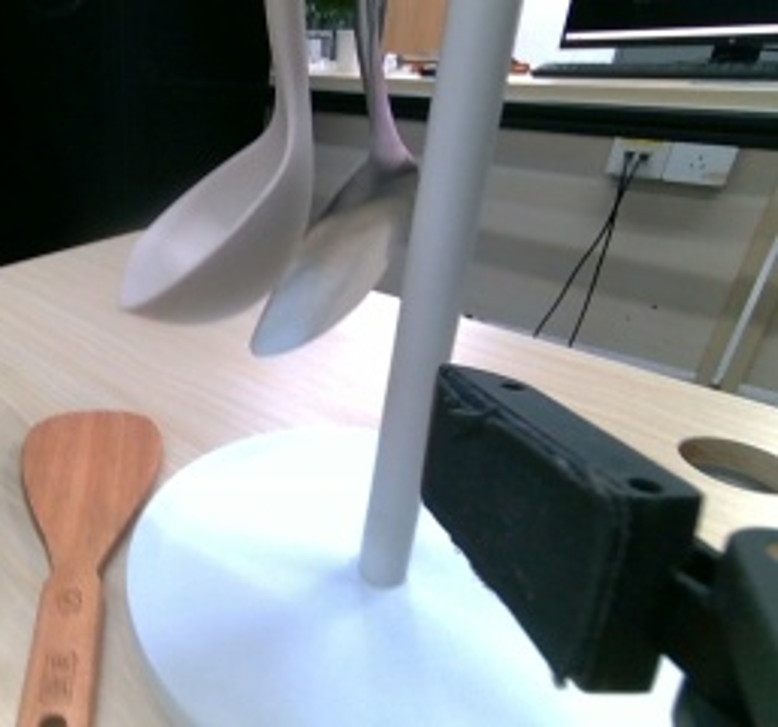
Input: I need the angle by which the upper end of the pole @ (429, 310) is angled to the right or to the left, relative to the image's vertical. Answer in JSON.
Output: {"direction": "right", "degrees": 11}
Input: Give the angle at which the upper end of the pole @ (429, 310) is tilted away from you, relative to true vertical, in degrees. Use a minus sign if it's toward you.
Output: 0
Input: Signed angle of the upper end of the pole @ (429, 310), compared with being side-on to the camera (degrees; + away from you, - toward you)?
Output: -24
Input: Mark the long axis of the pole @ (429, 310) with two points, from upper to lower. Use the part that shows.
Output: (485, 0) and (377, 586)
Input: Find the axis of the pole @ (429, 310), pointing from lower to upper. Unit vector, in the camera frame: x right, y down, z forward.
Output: [0.14, -0.89, -0.43]
